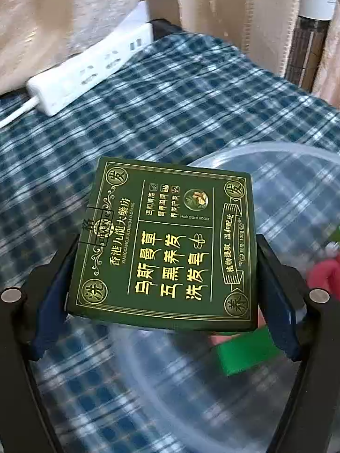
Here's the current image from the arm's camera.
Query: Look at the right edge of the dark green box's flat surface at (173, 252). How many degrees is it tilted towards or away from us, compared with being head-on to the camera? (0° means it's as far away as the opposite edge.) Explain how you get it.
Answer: Normal (right, down, forward): x=0.08, y=-0.38, z=-0.92
Result: away from us by 6 degrees
